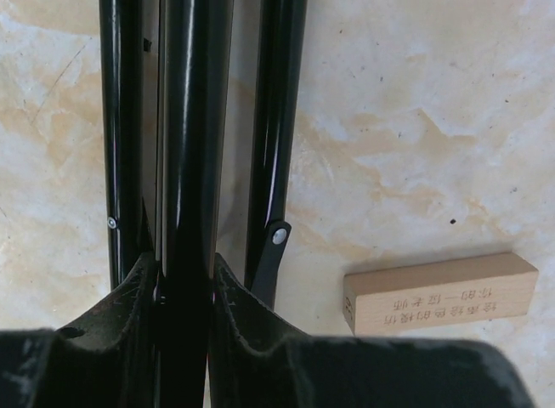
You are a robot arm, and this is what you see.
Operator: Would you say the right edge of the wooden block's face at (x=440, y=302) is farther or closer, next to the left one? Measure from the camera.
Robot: farther
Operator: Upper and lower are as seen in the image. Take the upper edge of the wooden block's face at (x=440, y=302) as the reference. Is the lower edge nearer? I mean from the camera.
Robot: no
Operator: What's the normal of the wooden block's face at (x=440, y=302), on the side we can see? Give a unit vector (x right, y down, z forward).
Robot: (0.19, 0.43, -0.88)
